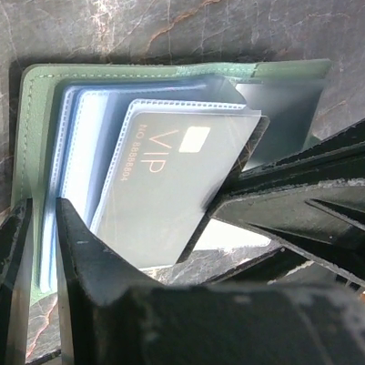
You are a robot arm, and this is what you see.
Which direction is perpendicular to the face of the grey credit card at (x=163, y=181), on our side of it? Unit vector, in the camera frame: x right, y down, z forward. (0.42, 0.62, -0.66)
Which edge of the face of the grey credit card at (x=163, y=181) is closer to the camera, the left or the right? Left
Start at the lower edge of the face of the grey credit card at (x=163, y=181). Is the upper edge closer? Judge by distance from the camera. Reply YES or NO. YES
